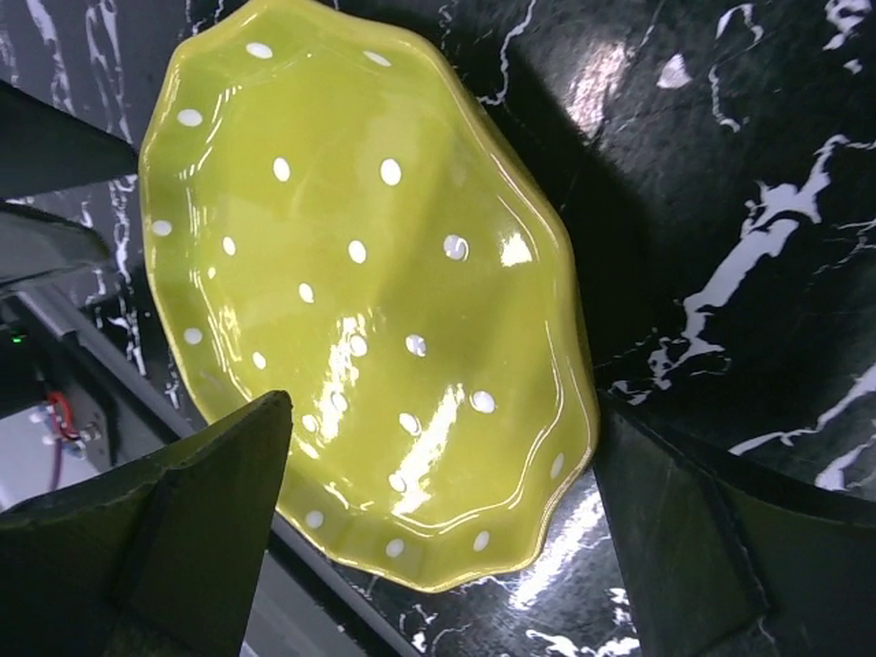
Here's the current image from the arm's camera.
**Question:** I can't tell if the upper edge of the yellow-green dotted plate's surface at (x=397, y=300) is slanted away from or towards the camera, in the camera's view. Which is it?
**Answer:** towards the camera

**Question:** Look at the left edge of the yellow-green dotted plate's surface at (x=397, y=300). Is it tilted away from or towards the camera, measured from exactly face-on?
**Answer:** away from the camera

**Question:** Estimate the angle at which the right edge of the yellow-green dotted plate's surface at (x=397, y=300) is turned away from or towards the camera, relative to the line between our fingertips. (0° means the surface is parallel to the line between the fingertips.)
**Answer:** 35° towards the camera

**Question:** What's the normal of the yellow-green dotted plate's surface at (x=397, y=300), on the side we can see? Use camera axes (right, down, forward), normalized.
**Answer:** (-0.57, 0.33, -0.75)

